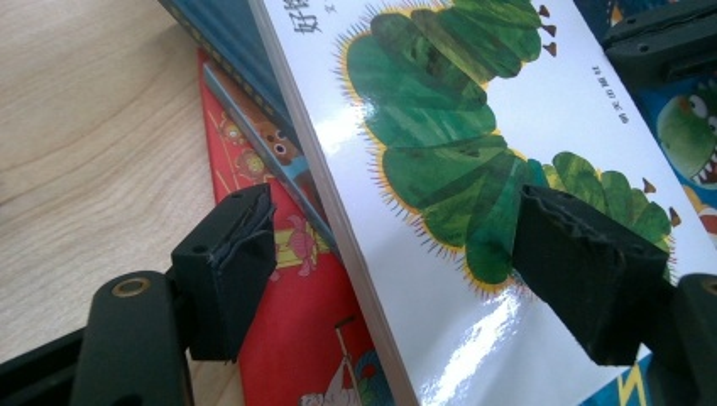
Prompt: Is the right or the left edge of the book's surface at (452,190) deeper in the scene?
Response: right

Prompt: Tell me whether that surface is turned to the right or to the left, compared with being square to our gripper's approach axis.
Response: right

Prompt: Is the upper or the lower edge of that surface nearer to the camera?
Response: lower

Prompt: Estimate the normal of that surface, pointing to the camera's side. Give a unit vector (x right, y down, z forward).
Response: (0.29, -0.27, -0.92)

